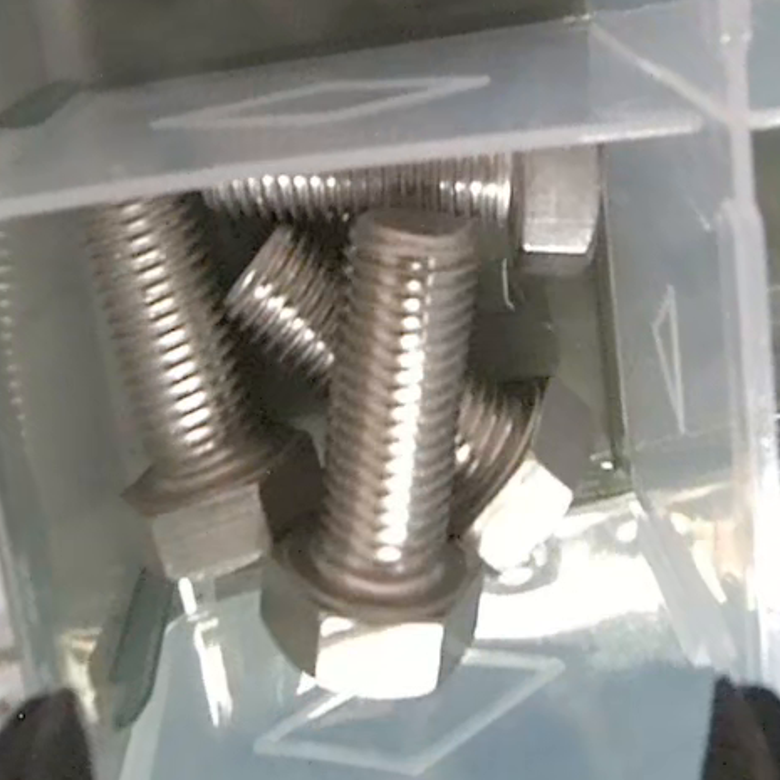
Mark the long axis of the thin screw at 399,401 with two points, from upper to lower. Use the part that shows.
420,209 and 377,608
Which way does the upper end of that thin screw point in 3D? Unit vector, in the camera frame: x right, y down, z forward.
(0.11, -0.95, -0.28)
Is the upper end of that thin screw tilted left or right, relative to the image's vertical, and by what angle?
6° right
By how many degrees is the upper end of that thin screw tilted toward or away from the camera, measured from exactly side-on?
17° toward the camera
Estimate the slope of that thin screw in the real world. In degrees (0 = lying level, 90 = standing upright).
7°
